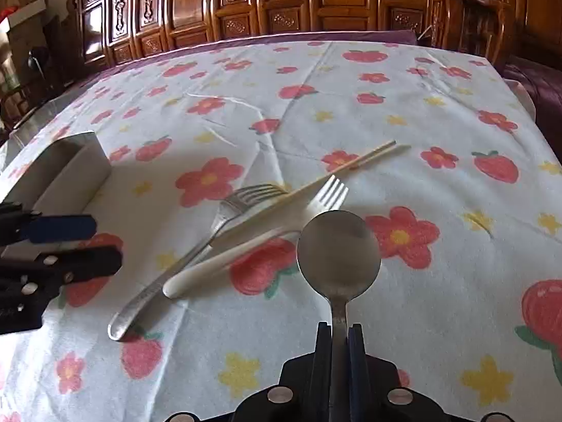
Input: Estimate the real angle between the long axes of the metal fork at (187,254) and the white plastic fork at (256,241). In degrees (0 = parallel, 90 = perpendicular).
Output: 18°
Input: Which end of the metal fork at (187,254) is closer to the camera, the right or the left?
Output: left
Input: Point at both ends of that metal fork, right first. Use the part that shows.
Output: (273,176) and (110,337)
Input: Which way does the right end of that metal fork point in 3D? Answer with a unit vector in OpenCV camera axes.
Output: (0.66, -0.62, 0.42)
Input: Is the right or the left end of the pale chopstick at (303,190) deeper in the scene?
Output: right
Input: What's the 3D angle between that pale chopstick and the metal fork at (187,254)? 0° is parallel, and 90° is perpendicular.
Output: 15°
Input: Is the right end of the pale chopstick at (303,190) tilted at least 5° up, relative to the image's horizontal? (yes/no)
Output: yes
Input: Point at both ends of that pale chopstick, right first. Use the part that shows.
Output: (396,142) and (212,244)
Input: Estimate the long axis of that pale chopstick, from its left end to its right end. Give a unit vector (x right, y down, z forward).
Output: (0.83, -0.48, 0.28)
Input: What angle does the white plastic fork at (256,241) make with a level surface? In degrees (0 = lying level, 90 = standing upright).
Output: 1°
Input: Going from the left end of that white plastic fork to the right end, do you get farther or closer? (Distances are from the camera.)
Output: farther
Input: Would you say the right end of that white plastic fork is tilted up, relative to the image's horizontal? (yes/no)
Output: yes
